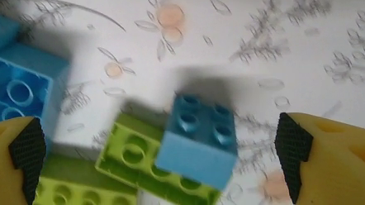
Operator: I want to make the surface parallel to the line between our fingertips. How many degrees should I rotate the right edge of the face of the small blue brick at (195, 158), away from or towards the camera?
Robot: Turn it 11 degrees away from the camera.
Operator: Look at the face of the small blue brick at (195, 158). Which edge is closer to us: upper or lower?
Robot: Upper.
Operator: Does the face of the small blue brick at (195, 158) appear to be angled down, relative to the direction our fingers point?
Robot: No.
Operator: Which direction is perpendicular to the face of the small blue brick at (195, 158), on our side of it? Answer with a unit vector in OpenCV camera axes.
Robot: (-0.11, 0.50, -0.86)
